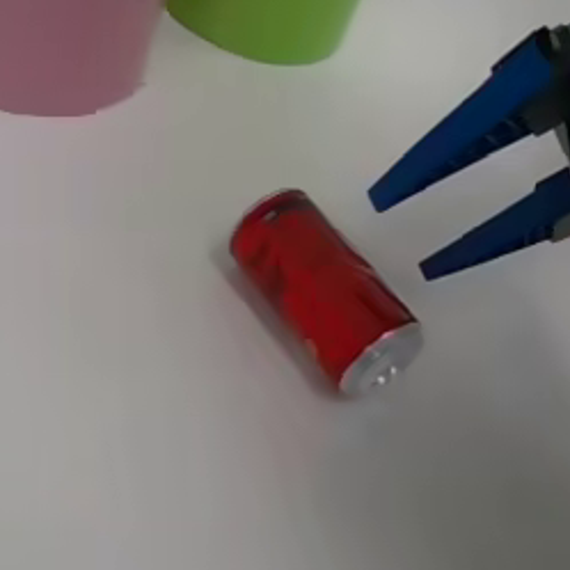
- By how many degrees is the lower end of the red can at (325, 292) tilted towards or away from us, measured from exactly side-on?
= 24° towards
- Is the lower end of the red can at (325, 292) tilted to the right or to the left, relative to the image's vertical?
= right
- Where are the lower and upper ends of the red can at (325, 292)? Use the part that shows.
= (393, 377) and (255, 205)
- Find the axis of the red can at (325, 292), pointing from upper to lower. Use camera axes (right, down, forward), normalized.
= [0.56, 0.71, -0.43]
